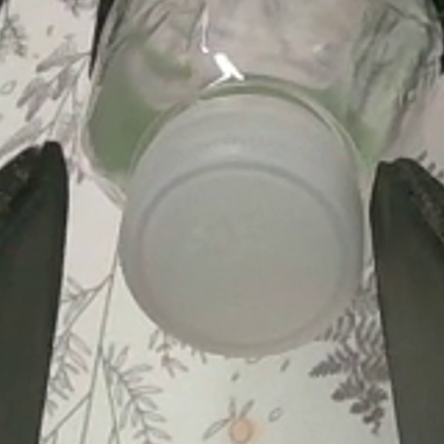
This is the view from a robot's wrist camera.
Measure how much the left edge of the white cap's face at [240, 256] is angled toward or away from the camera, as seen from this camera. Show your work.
Normal (right, down, forward): [-0.04, 0.42, -0.91]
Result: 2 deg away from the camera
